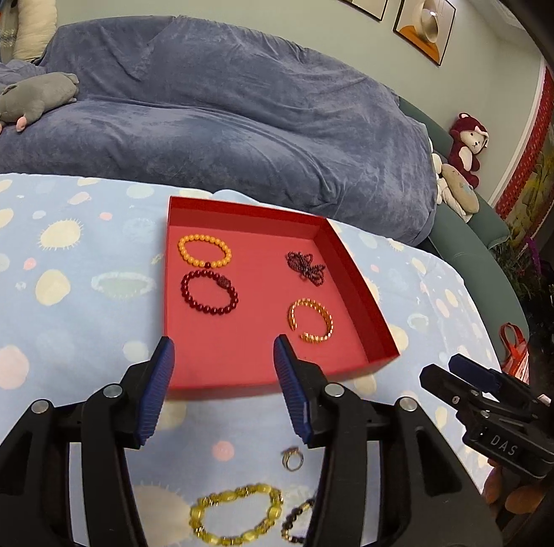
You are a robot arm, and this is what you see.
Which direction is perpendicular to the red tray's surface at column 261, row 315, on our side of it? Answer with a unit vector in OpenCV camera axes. [0.37, -0.65, -0.66]
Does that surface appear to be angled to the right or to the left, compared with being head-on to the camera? right
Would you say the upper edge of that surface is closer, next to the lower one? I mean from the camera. no
